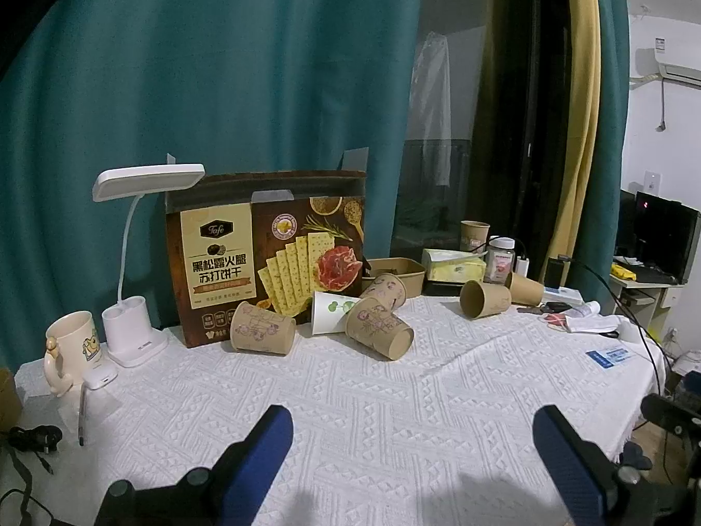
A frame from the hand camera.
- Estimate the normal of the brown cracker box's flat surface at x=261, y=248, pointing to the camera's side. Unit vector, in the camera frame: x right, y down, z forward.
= [0.44, 0.24, -0.87]
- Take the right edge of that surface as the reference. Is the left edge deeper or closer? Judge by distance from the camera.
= Closer.
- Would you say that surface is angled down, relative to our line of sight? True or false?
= True.
